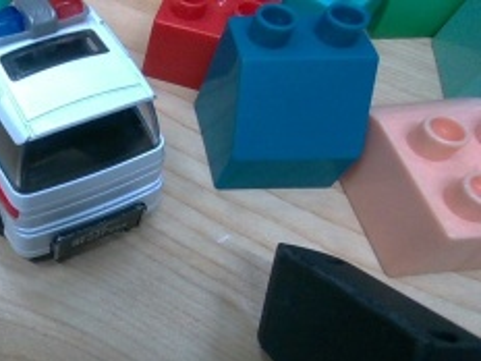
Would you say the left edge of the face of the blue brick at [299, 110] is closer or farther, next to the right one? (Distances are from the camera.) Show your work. Normal (right, down, forward): [0.38, 0.17, -0.91]
Result: Closer.
